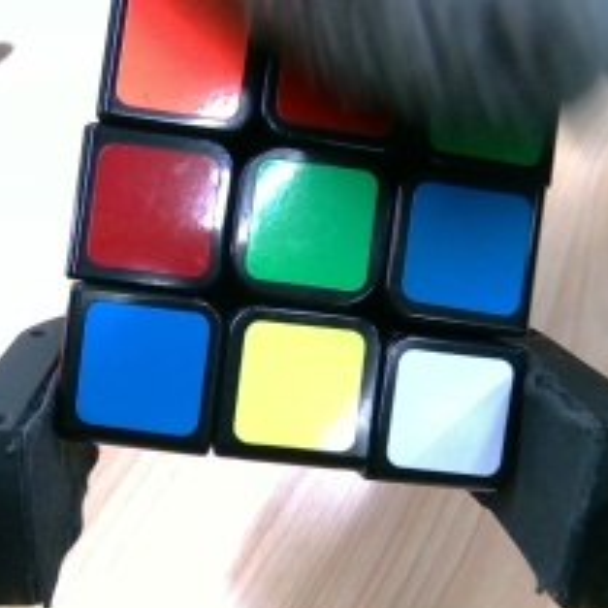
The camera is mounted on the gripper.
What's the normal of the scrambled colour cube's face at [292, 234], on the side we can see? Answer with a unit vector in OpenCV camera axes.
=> (0.18, 0.00, -0.98)
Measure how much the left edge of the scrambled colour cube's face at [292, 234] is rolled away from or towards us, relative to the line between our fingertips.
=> towards us by 2 deg
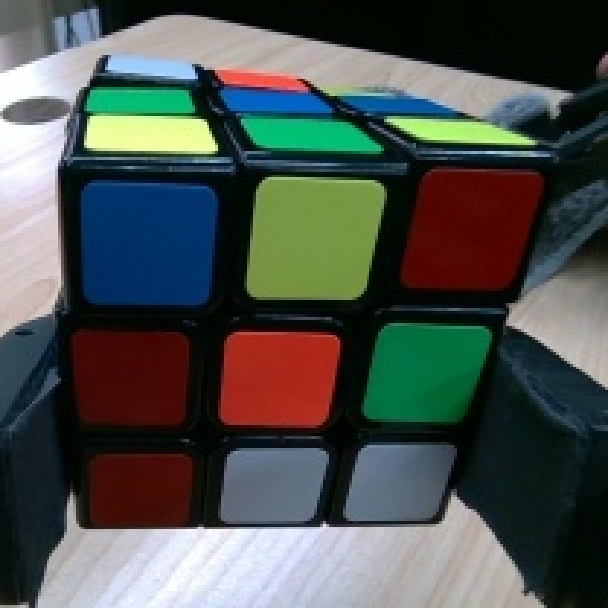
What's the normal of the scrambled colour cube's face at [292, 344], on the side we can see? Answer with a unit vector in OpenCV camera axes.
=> (0.20, 0.41, -0.89)
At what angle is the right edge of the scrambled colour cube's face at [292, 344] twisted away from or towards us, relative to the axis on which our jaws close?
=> away from us by 3 deg
